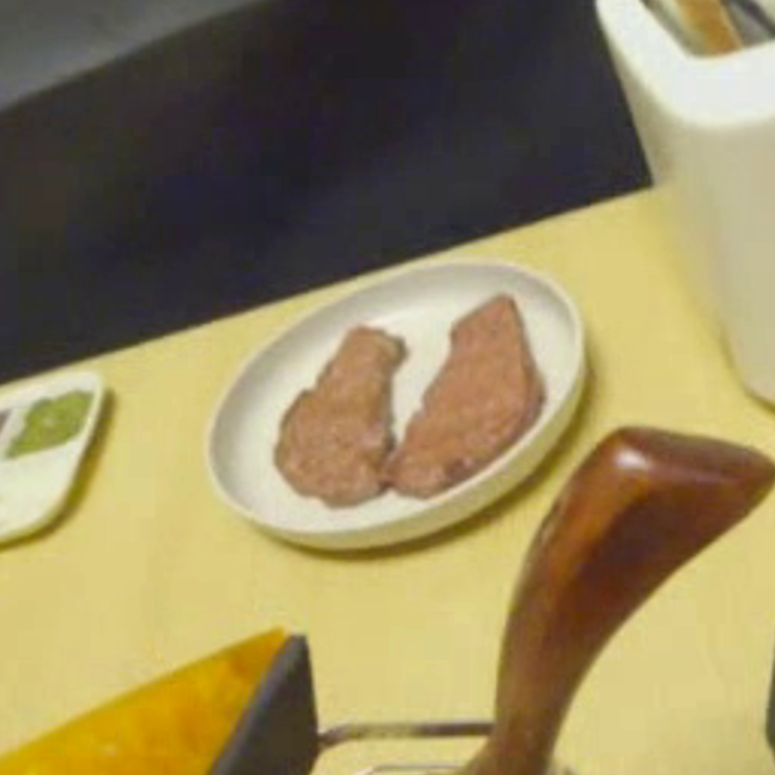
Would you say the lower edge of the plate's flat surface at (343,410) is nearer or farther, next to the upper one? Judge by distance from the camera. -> nearer
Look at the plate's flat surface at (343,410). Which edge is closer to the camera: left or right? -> right
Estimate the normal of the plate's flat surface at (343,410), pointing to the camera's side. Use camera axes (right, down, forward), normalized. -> [-0.41, -0.71, -0.58]
